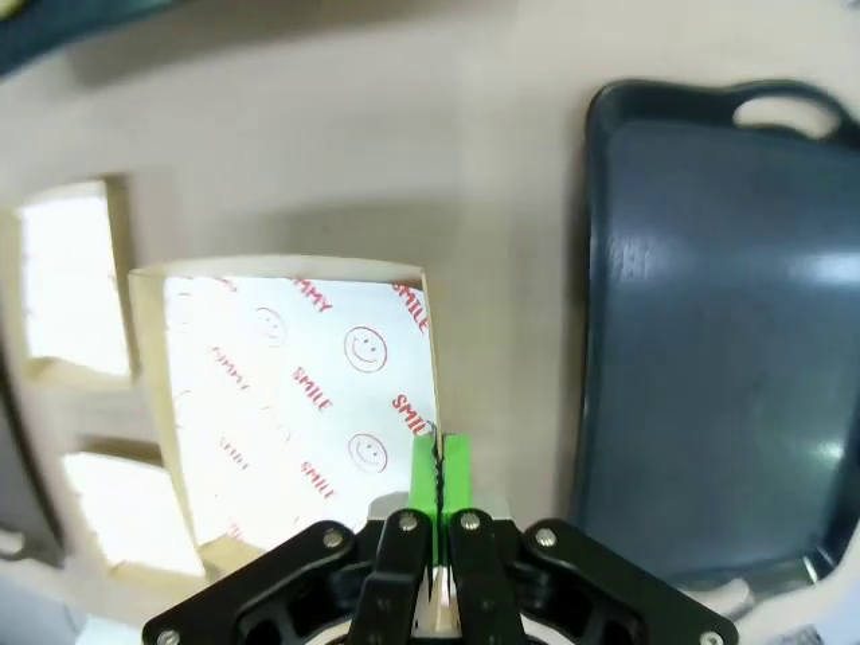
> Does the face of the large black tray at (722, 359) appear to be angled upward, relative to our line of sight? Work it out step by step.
Normal (right, down, forward): [-0.07, 0.26, -0.96]
Result: No.
